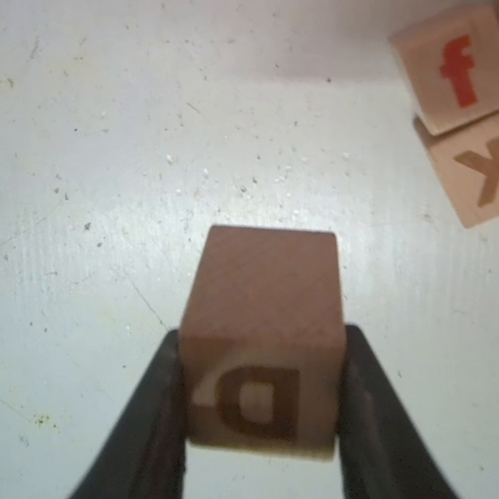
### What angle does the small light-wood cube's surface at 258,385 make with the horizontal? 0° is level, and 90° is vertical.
6 deg.

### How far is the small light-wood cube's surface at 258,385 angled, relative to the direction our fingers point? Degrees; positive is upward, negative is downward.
12

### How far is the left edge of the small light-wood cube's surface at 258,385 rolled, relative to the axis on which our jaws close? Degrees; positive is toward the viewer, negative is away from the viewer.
-2

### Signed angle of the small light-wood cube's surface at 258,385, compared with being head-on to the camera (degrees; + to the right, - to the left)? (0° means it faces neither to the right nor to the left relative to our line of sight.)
-5

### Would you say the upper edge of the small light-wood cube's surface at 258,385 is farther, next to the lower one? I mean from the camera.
No.

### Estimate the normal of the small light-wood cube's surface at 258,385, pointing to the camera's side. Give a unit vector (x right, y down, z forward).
(-0.08, 0.52, -0.85)

